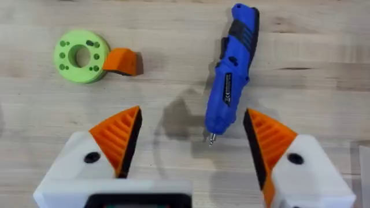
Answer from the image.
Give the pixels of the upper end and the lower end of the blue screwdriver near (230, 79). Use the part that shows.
(251, 5) and (211, 145)

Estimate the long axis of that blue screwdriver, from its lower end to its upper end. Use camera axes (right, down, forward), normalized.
[0.28, -0.96, -0.01]

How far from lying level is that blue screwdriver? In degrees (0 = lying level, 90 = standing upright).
3°

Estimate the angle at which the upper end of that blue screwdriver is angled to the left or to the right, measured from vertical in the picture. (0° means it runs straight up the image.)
16° right

